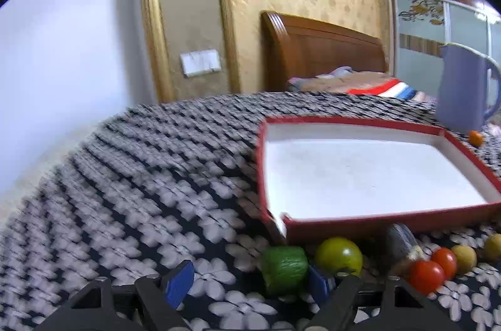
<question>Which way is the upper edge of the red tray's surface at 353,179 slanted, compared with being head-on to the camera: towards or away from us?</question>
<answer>away</answer>
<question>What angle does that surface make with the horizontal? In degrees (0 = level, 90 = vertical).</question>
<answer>2 degrees</answer>
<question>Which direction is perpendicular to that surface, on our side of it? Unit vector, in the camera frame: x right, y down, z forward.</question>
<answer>[-0.07, -0.85, -0.53]</answer>
